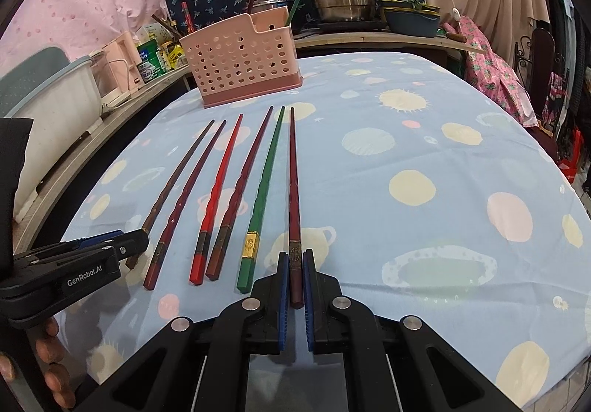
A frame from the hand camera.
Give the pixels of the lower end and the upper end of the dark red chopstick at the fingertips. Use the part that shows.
(297, 309) and (292, 107)
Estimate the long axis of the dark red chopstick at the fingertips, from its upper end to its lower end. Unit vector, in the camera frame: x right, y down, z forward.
x=0.02, y=0.72, z=-0.70
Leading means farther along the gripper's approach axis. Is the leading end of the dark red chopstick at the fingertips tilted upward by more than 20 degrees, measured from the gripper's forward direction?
yes
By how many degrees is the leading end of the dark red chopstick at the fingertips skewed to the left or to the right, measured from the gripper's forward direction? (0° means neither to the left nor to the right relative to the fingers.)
2 degrees to the left
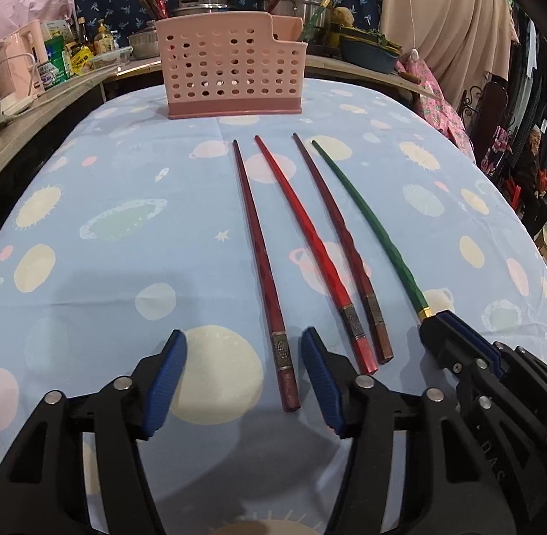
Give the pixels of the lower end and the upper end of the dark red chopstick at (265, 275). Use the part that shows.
(292, 411) and (234, 140)
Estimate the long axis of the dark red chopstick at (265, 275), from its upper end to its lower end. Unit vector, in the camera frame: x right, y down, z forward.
x=0.20, y=0.81, z=-0.55
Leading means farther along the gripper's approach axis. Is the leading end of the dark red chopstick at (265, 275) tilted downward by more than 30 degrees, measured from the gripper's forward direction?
no
